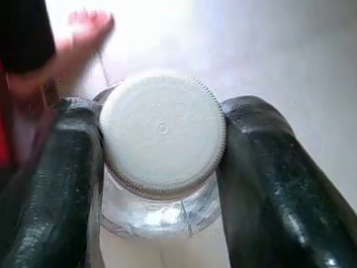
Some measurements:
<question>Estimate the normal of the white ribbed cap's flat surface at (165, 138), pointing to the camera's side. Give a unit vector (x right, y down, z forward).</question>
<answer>(0.03, -0.19, -0.98)</answer>
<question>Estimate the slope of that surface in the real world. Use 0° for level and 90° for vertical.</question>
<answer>5°</answer>
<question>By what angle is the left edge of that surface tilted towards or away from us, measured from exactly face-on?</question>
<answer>0°</answer>
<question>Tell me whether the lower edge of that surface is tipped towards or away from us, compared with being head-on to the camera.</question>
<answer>Towards</answer>
